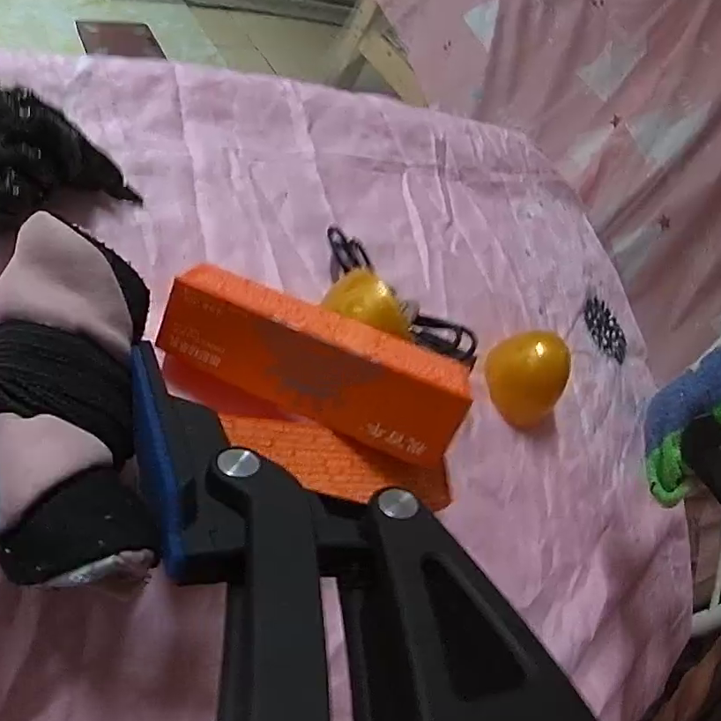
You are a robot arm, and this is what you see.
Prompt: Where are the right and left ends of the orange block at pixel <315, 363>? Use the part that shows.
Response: <461, 424> and <166, 300>

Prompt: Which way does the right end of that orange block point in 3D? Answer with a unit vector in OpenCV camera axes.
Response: [0.92, 0.38, 0.09]

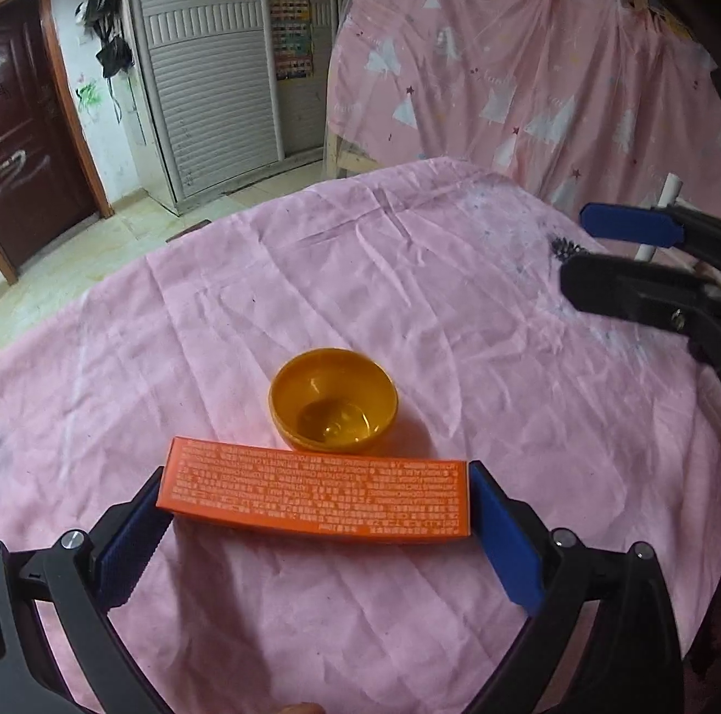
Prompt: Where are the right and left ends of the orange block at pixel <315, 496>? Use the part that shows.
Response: <472, 502> and <161, 473>

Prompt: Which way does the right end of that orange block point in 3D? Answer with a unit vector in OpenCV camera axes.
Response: [1.00, 0.07, 0.05]

